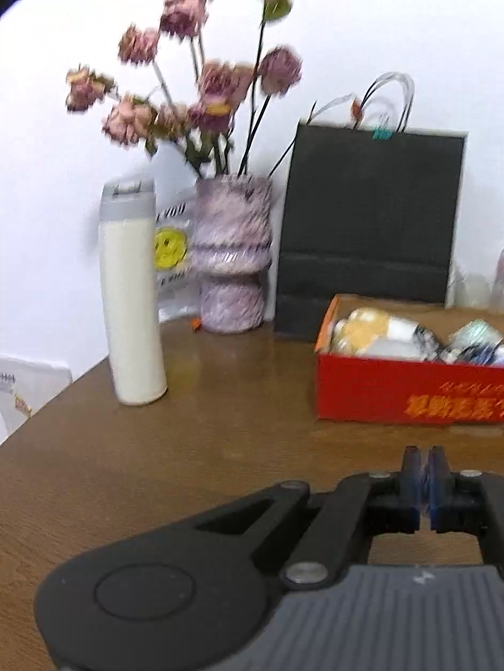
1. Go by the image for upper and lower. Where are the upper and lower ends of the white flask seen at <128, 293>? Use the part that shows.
<130, 181> and <142, 404>
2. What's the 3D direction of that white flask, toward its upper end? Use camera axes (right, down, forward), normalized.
x=-0.01, y=-0.94, z=-0.33
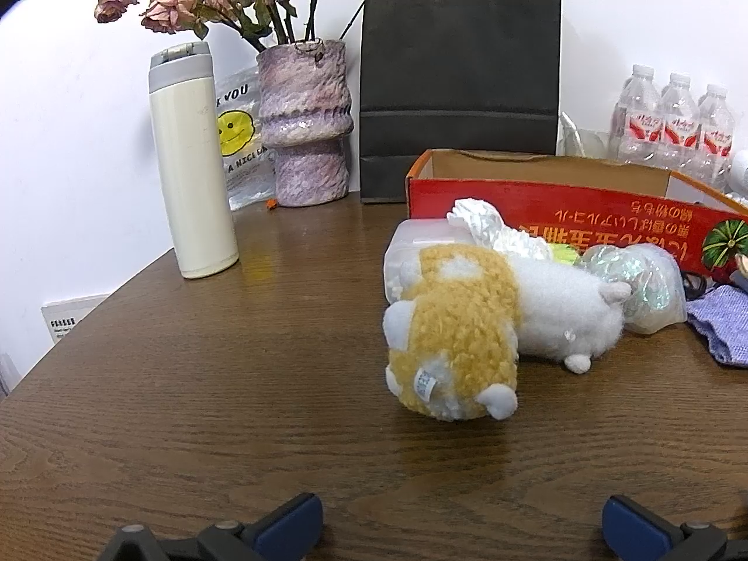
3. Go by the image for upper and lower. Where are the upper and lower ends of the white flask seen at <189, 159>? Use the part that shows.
<182, 44> and <209, 274>
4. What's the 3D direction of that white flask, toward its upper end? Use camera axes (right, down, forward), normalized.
x=-0.07, y=-0.91, z=-0.40
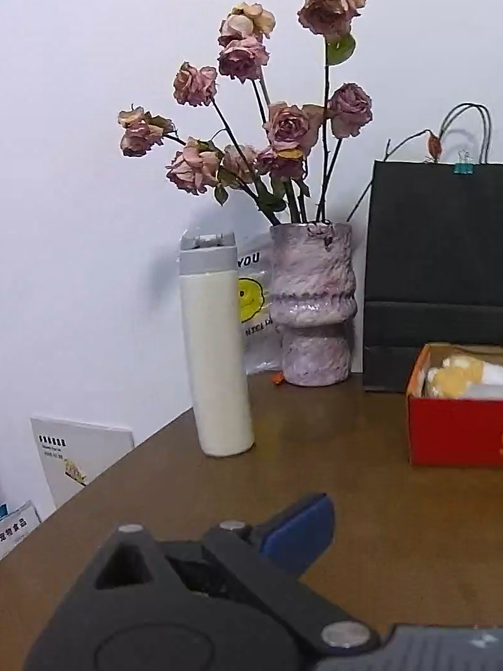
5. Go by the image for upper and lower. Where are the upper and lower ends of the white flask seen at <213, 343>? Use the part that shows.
<207, 230> and <229, 455>
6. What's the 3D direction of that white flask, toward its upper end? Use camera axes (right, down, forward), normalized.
x=-0.09, y=-0.98, z=-0.19
